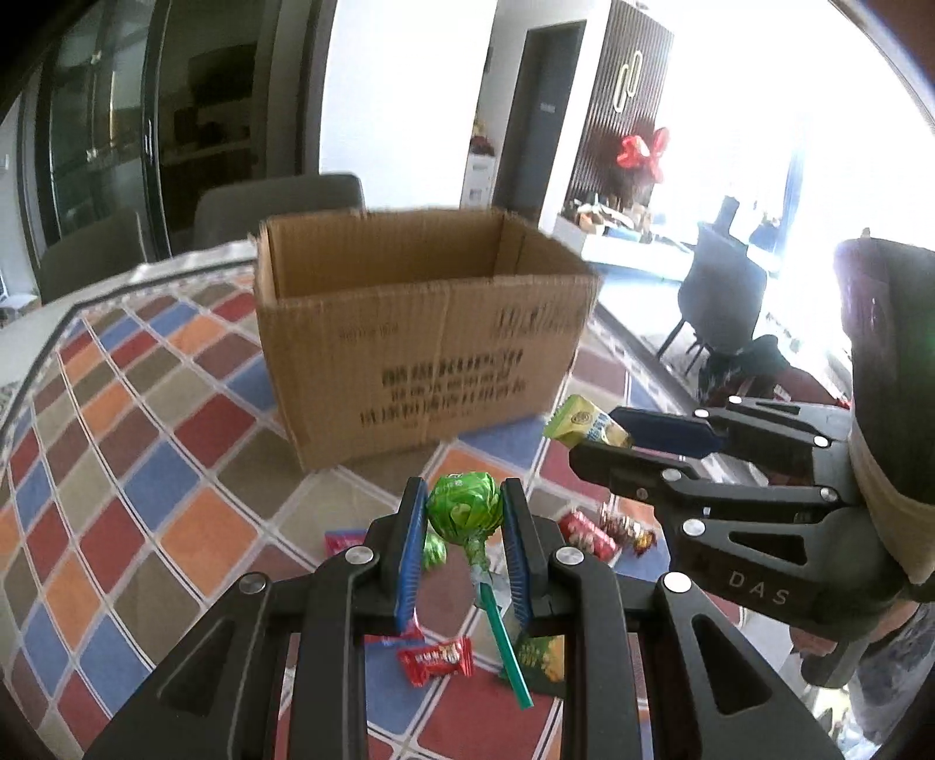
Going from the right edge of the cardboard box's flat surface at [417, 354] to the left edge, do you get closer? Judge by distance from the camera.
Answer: yes
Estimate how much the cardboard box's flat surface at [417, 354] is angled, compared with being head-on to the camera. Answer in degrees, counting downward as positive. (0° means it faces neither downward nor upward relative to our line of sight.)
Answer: 42
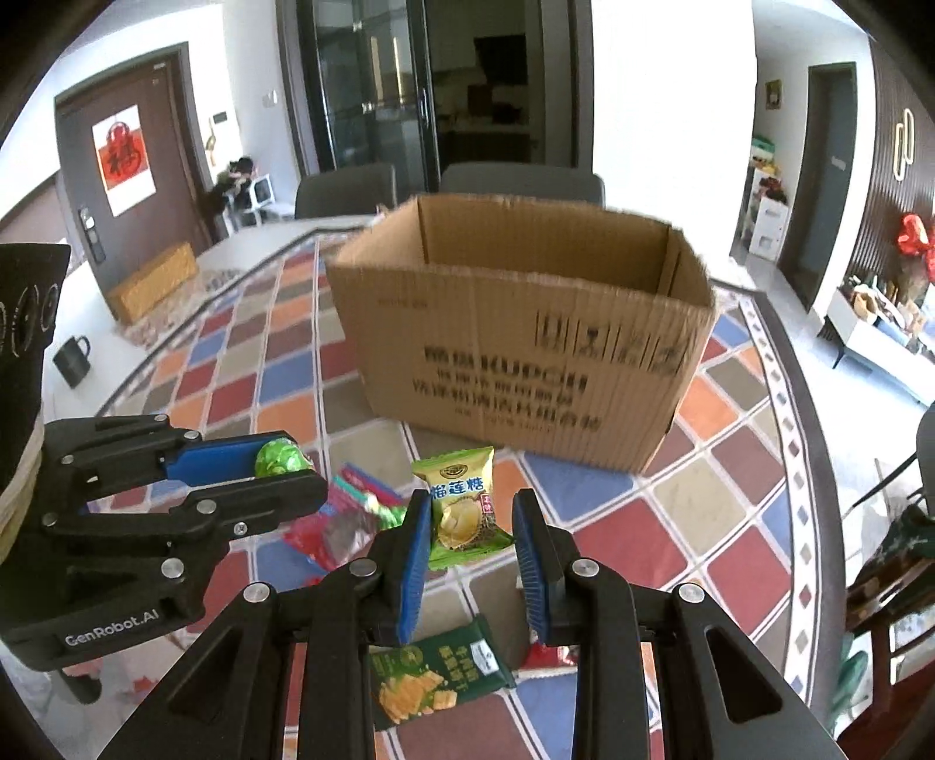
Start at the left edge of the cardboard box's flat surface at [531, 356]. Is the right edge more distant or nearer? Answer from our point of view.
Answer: nearer
